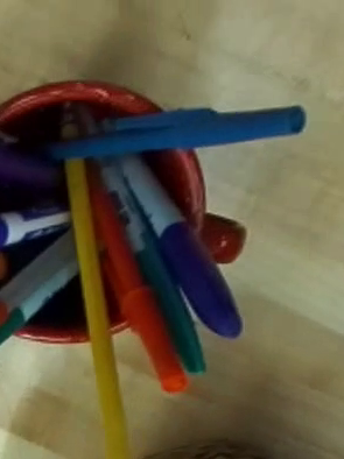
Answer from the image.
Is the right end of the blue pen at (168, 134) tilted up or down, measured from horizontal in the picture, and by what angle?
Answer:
8° up.
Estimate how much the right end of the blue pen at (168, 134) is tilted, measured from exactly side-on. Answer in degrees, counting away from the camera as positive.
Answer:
3
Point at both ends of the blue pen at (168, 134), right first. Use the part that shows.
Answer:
(305, 115) and (46, 152)
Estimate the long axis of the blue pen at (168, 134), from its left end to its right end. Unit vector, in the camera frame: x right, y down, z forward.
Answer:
(1.00, -0.08, 0.06)
